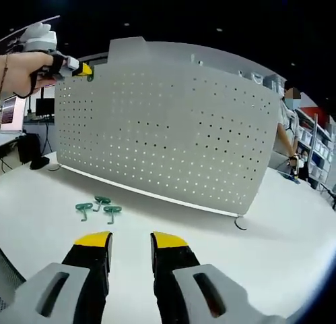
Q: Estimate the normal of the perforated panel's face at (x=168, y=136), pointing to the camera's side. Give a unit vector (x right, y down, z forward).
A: (-0.16, 0.32, -0.94)
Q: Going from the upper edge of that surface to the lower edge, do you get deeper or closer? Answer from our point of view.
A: deeper
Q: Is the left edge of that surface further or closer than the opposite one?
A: further
